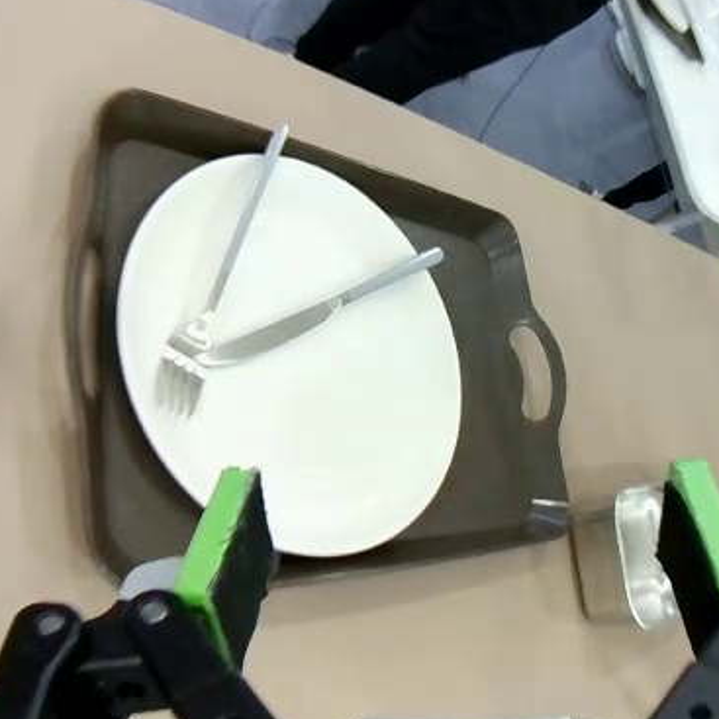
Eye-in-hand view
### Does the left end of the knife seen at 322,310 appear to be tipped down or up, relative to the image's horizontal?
down

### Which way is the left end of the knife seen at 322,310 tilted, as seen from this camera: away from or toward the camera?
toward

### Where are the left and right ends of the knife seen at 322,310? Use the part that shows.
202,371 and 442,251

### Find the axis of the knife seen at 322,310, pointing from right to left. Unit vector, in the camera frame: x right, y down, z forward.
[-0.68, 0.40, -0.61]

